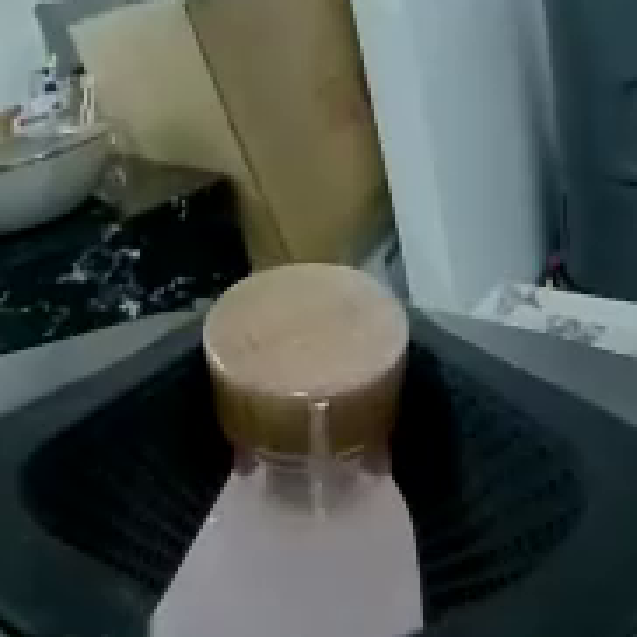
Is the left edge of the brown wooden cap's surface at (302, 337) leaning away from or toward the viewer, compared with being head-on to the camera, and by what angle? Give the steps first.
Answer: Normal (right, down, forward): x=-0.02, y=-0.61, z=-0.80
Result: 2° away
